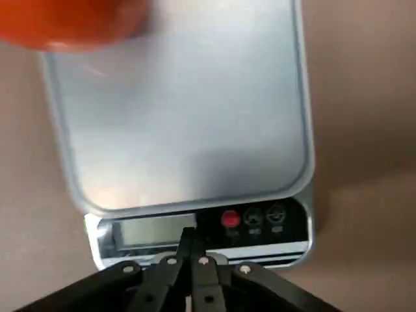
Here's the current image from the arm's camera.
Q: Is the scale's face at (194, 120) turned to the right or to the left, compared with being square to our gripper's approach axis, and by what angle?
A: Left by 2 degrees.
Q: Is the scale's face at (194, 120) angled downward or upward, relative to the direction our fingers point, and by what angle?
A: Down by 1 degree.
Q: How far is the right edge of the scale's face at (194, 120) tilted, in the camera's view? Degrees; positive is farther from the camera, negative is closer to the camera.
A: -6
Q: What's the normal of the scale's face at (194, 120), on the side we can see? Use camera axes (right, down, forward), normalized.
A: x=-0.05, y=0.12, z=-0.99
